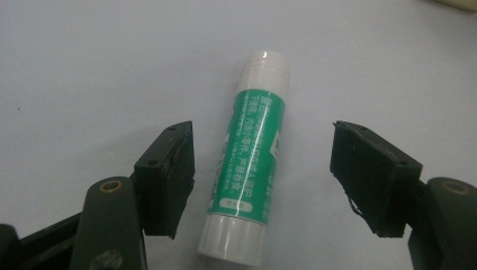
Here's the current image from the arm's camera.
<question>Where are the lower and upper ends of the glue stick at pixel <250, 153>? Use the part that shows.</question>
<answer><229, 261> and <270, 51></answer>
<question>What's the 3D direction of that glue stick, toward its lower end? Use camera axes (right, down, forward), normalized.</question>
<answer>x=-0.20, y=0.89, z=-0.41</answer>
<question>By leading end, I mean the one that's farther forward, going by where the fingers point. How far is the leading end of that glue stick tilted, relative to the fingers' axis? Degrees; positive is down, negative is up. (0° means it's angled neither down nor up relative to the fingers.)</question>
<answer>-47</answer>
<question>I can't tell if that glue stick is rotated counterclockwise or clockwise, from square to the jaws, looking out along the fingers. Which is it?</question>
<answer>Clockwise</answer>
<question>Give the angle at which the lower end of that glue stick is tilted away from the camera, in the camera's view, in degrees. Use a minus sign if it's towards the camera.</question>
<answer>-25</answer>
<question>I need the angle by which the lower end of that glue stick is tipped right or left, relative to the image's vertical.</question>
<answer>11° left</answer>
